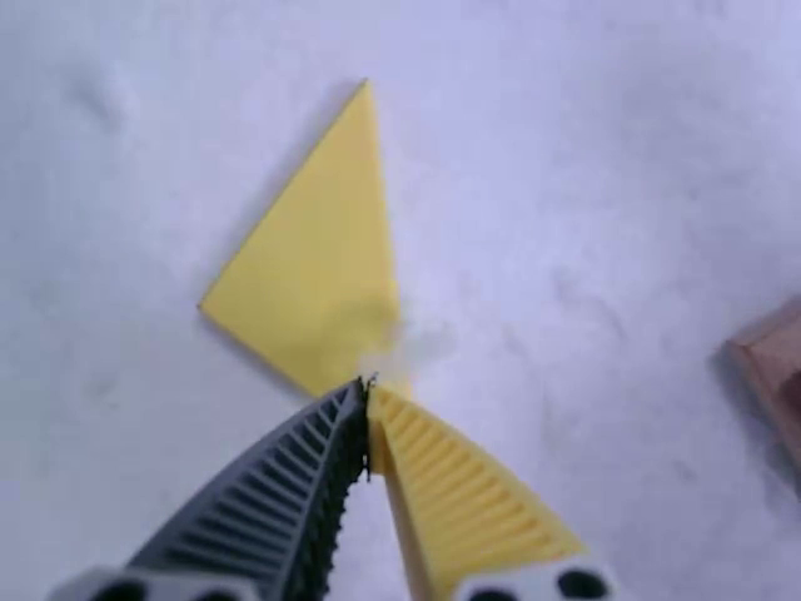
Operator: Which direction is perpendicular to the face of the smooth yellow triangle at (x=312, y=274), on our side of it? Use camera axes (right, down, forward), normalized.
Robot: x=0.02, y=0.10, z=-0.99
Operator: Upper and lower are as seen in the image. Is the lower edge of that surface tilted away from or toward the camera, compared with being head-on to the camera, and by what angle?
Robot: 3 deg away
